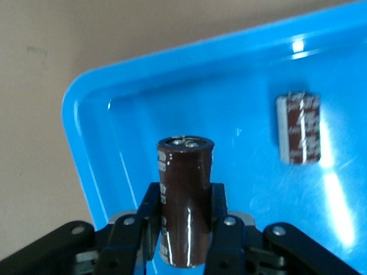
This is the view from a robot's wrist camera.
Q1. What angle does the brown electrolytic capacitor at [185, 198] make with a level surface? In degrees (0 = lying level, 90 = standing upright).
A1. 5 degrees

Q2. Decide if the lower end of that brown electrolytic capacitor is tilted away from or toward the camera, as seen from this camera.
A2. away

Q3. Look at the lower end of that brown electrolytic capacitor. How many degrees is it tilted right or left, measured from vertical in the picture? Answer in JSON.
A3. {"direction": "left", "degrees": 1}

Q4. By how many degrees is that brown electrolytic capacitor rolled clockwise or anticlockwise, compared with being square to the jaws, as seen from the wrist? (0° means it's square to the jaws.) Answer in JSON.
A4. {"direction": "clockwise", "degrees": 2}

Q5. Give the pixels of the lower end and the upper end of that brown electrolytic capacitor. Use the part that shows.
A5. [184, 268] and [186, 136]

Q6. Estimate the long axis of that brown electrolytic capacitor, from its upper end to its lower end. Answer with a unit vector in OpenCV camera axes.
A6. [-0.01, 0.98, 0.21]

